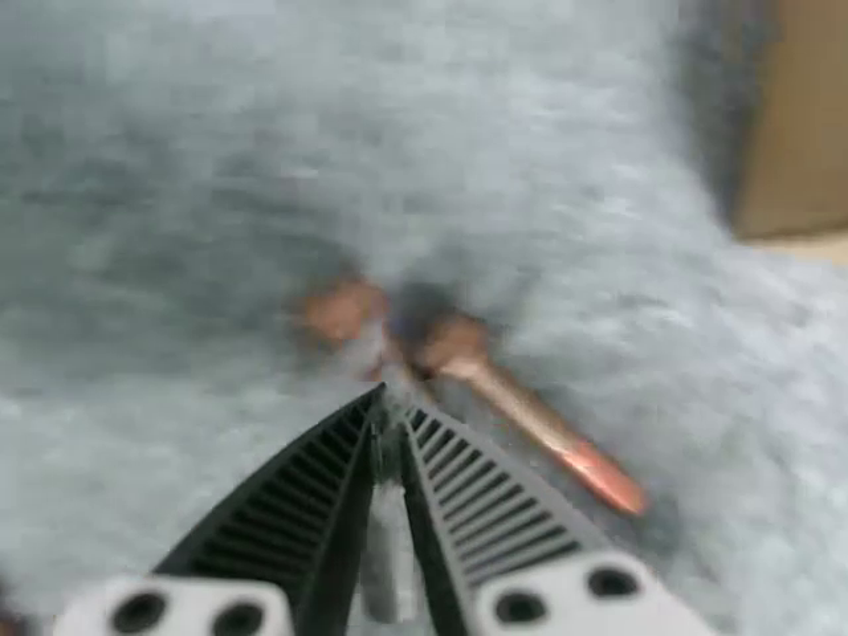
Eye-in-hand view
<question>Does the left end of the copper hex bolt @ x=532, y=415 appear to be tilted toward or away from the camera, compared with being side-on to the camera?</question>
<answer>Toward.</answer>
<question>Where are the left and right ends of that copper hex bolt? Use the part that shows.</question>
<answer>x=434, y=331 and x=643, y=510</answer>
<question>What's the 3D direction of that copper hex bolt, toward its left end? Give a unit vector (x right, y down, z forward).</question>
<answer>[-0.74, -0.64, -0.21]</answer>
